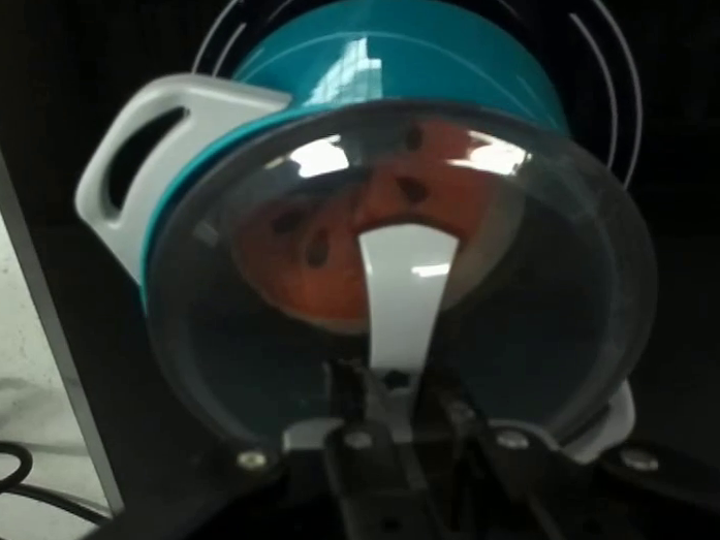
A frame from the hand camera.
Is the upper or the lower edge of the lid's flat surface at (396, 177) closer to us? upper
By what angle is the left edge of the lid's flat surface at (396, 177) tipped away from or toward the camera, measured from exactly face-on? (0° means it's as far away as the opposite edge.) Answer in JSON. {"direction": "toward", "degrees": 7}
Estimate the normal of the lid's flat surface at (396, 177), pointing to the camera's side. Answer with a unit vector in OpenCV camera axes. (0.06, 0.52, -0.85)
